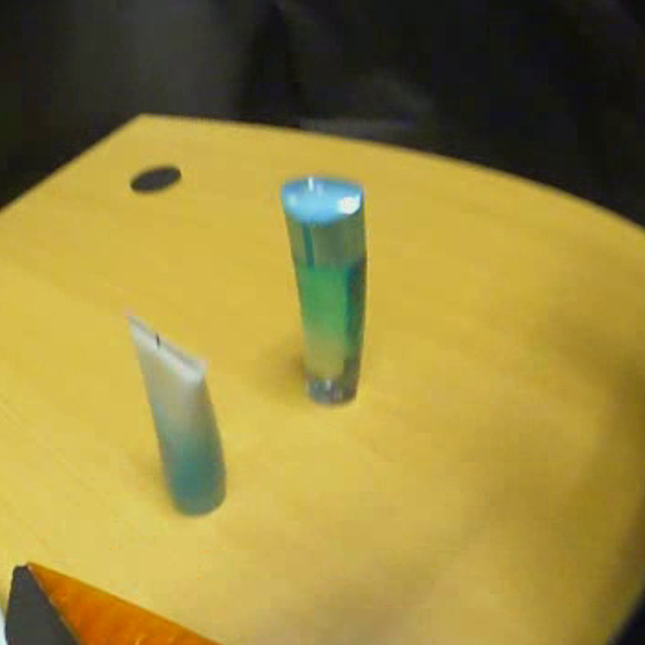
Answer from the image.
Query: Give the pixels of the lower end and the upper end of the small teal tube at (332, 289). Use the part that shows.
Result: (330, 403) and (319, 175)
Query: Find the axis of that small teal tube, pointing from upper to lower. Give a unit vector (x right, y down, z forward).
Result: (0.02, 0.74, 0.67)
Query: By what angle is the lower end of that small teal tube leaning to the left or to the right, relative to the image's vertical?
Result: 3° right
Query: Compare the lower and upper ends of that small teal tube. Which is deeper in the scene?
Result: lower
